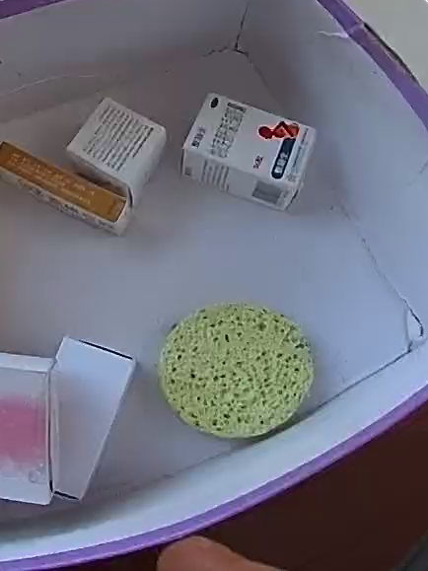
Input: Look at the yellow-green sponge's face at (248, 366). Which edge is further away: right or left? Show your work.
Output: Normal (right, down, forward): x=0.09, y=-0.18, z=-0.98
Result: right
